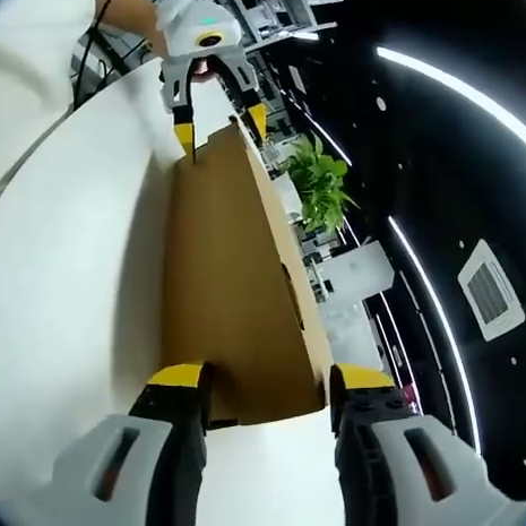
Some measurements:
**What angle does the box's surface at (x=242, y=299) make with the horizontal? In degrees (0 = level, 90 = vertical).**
87°

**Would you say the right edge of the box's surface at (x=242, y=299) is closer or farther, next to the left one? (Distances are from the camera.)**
Closer

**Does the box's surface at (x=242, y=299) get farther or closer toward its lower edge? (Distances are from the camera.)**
Closer

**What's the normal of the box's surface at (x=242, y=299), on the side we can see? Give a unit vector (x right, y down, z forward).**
x=-0.44, y=-0.44, z=-0.78

